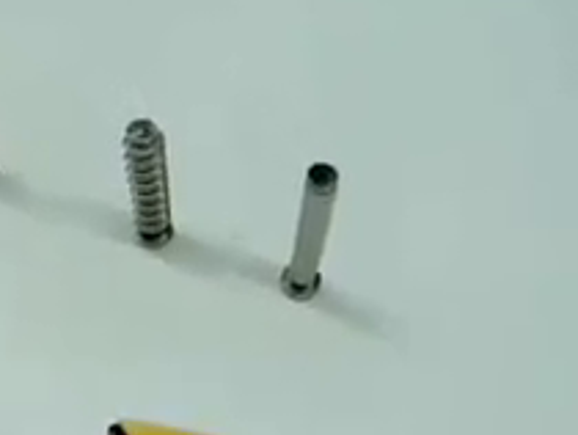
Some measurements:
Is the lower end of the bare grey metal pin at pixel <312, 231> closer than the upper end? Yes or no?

no

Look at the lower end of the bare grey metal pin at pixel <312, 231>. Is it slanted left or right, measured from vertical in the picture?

left

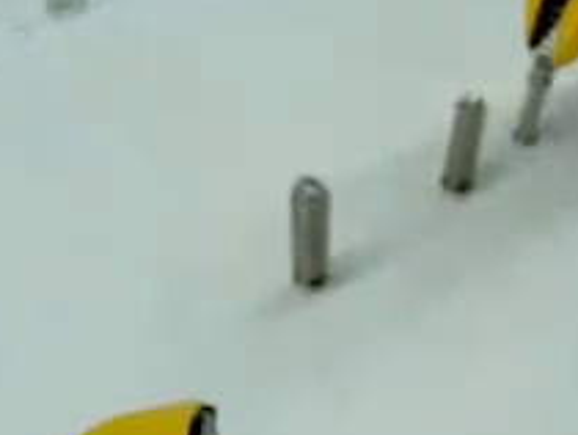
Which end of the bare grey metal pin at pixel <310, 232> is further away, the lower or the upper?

the lower end

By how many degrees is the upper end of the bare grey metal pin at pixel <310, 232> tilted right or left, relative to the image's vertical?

0 deg

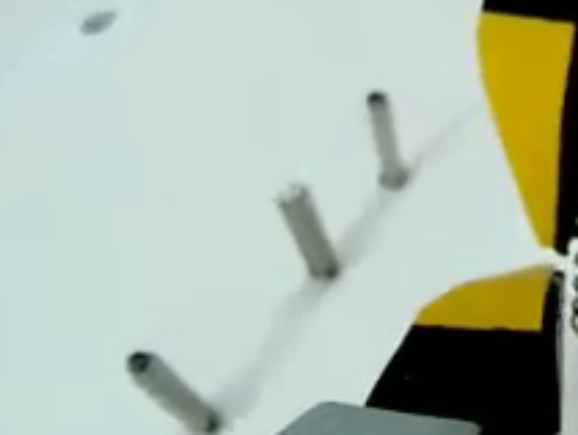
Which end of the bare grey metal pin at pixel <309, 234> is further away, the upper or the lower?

the lower end

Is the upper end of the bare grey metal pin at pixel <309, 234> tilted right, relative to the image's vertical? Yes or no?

no

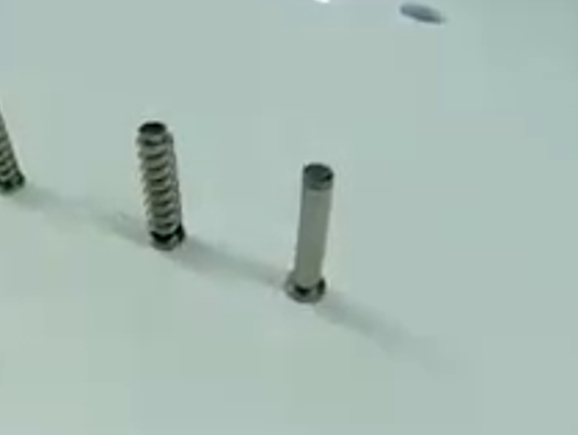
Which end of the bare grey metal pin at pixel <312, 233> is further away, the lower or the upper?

the lower end

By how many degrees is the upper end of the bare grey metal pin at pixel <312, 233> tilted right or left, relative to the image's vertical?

right by 7 deg

